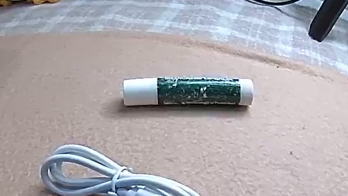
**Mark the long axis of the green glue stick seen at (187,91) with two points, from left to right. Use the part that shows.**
(122,94) and (253,92)

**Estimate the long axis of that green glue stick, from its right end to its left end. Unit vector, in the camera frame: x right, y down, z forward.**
[-1.00, 0.03, -0.03]

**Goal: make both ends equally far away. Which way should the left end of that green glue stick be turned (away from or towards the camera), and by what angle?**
turn it 4 deg away from the camera

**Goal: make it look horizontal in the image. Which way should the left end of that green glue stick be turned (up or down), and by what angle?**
turn it 1 deg up

